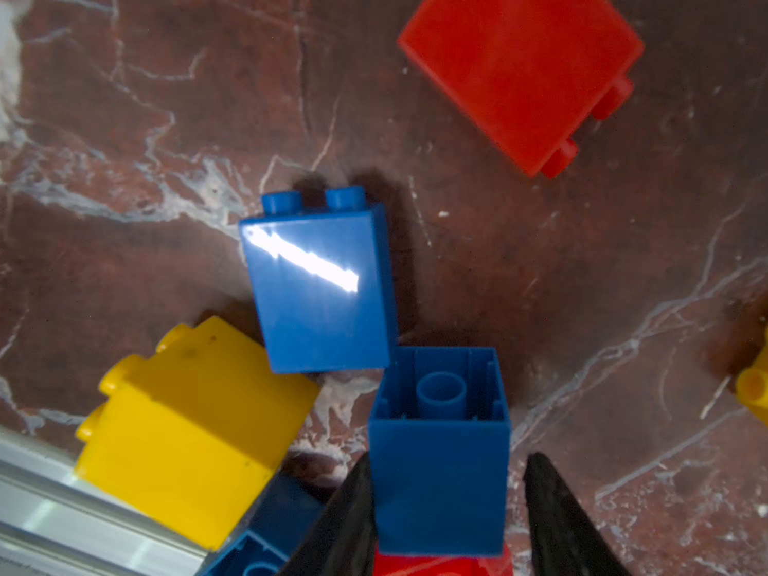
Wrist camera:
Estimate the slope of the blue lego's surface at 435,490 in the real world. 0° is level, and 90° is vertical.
6°
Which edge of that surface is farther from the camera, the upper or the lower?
lower
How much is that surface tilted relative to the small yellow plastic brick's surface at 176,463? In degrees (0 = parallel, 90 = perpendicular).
5°
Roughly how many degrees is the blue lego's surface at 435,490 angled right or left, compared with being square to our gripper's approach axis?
left by 3°
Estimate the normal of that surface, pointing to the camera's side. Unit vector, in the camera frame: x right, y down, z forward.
[-0.22, 0.25, -0.94]
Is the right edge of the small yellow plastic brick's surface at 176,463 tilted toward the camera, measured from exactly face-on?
yes
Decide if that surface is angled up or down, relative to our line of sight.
down
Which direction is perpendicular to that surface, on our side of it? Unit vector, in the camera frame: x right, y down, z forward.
[-0.19, 0.33, -0.92]
